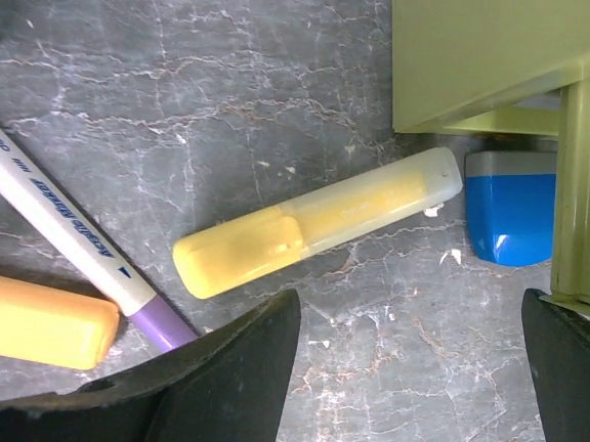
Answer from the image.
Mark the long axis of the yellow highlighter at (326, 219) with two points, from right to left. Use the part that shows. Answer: (458, 166) and (180, 277)
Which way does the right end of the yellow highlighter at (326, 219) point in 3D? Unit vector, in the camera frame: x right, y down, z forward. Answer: x=0.91, y=-0.37, z=0.16
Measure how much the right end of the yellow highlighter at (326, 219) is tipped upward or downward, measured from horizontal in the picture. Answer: 22° up
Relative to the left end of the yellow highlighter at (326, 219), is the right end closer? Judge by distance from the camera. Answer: no
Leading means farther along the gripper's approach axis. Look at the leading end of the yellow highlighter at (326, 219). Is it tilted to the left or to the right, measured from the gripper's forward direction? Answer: right
